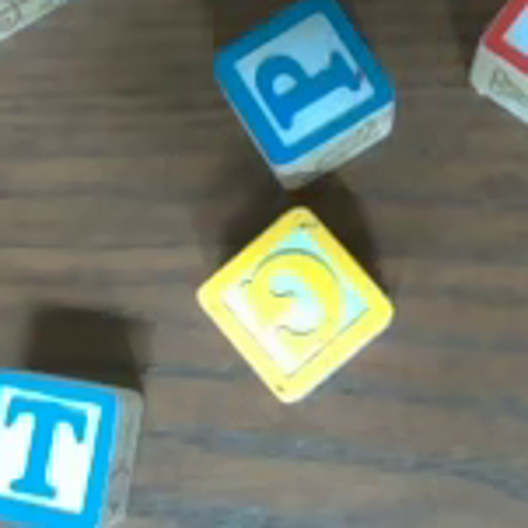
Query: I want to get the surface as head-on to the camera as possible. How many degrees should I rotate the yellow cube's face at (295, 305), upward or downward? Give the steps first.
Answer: Normal (right, down, forward): x=-0.06, y=-0.09, z=-0.99
Result: turn it down by 3 degrees
